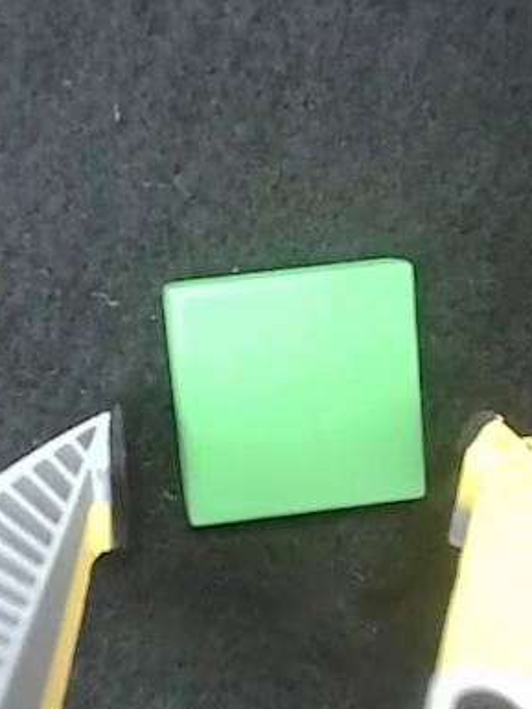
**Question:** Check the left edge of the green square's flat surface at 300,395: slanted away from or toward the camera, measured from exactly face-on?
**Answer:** toward

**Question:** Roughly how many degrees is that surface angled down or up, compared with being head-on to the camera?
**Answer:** 13° down

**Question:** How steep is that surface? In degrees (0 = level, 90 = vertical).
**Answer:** 3°

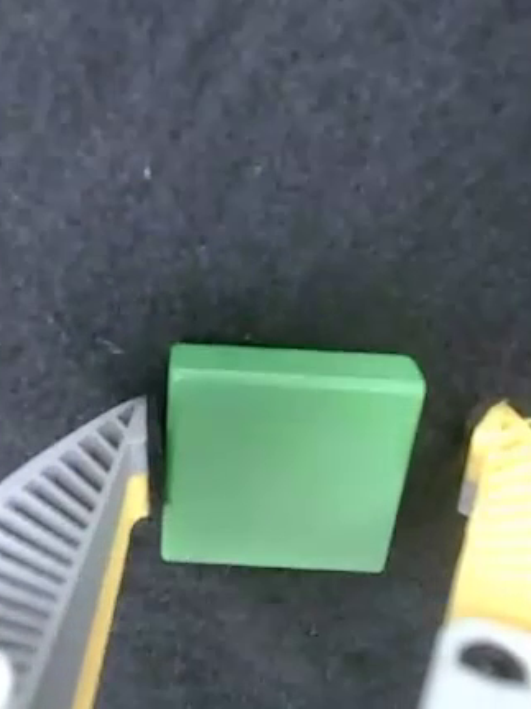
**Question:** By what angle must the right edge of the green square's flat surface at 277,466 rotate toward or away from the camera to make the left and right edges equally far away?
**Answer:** turn it 5° toward the camera

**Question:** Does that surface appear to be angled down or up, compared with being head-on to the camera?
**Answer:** down

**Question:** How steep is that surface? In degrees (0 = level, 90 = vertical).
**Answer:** 1°

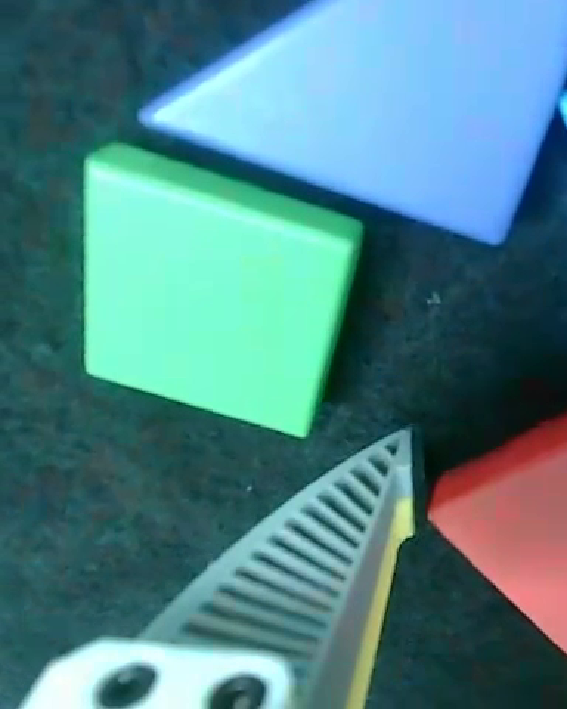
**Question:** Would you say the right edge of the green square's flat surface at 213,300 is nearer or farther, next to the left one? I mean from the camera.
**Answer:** nearer

